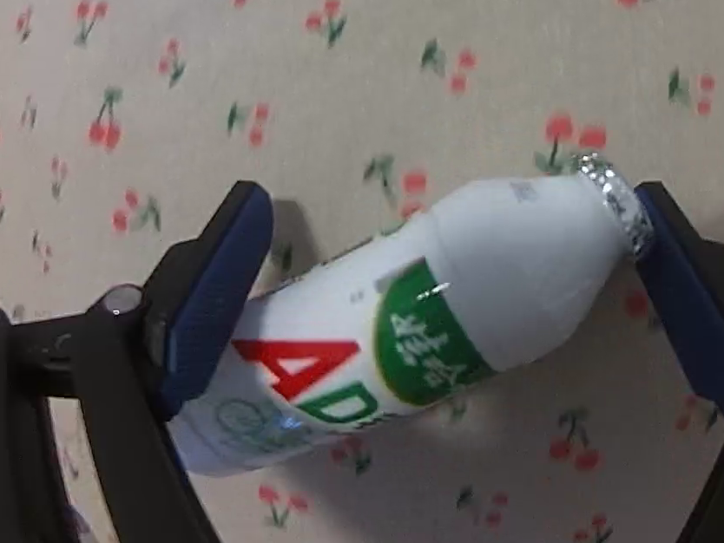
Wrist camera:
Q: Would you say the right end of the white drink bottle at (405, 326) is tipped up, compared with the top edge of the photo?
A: yes
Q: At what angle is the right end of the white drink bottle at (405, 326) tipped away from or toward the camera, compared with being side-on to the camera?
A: toward by 18 deg
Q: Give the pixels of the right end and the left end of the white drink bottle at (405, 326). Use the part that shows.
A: (627, 183) and (167, 435)
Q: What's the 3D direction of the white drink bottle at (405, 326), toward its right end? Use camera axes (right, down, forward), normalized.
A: [0.83, -0.50, -0.26]
